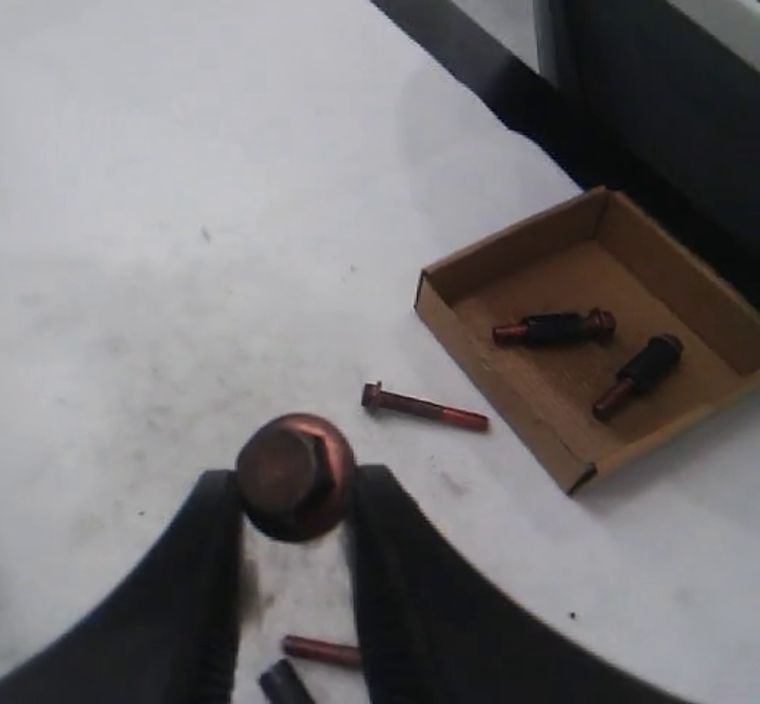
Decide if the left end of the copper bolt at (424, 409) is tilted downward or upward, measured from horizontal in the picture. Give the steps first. Ends: left (362, 395); right (488, 424)
Result: up
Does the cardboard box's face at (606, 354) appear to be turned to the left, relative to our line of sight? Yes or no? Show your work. Normal (right, down, forward): (0.11, -0.53, -0.84)
Result: no
